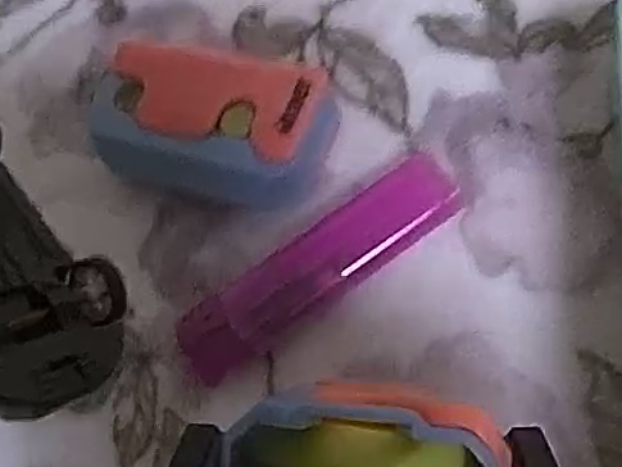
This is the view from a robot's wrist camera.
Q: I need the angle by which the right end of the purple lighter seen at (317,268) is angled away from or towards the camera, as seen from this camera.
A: towards the camera by 4 degrees
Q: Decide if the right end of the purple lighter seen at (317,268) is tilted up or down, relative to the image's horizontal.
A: up
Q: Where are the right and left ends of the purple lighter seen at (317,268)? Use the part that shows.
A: (448,173) and (185,363)
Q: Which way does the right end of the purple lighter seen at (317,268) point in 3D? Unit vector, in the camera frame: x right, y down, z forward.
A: x=0.81, y=-0.59, z=-0.04
